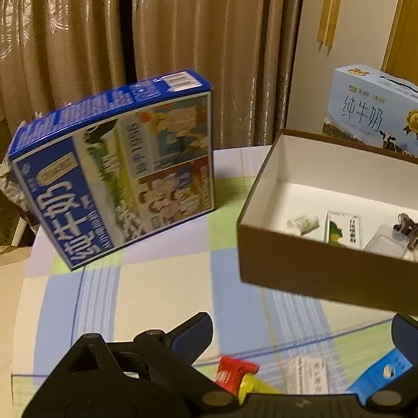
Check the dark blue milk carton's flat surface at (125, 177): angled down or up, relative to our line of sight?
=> Down
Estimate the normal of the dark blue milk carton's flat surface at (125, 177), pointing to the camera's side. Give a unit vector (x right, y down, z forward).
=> [0.40, 0.61, -0.69]
